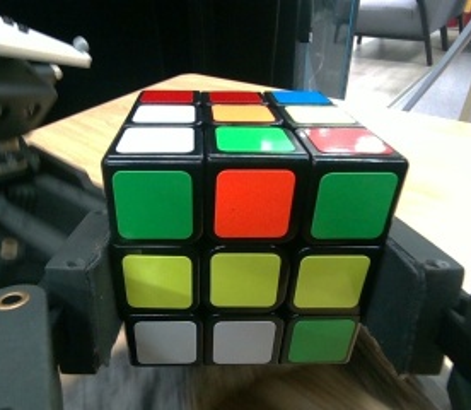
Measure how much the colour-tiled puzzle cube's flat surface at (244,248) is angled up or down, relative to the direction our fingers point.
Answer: 9° down
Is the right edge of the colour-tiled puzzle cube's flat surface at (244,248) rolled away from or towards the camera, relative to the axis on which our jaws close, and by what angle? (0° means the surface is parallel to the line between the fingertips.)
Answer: 1° away from the camera
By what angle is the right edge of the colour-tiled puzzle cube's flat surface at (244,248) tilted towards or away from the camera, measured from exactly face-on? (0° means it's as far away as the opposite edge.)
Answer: 8° away from the camera
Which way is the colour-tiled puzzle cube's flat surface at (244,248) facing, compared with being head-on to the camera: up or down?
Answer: down
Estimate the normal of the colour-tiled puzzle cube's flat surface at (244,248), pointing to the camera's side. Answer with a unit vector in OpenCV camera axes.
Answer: [0.09, 0.45, -0.89]
